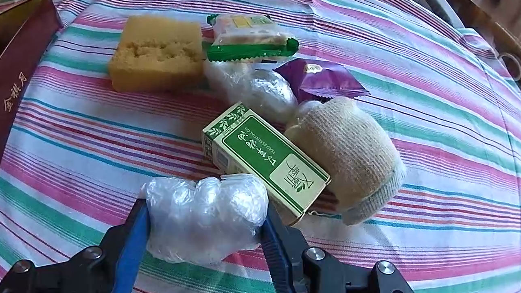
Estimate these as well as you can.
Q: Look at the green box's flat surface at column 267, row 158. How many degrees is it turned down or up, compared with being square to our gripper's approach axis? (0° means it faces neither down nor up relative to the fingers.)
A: 45° up.
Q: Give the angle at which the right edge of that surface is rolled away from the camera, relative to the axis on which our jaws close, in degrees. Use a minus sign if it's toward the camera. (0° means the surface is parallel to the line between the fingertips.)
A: -4
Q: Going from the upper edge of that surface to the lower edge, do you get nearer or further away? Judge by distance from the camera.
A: Nearer.
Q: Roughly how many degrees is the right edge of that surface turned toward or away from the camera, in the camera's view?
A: 10° away.
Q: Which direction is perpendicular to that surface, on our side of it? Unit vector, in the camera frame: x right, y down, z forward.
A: (0.13, -0.47, -0.88)
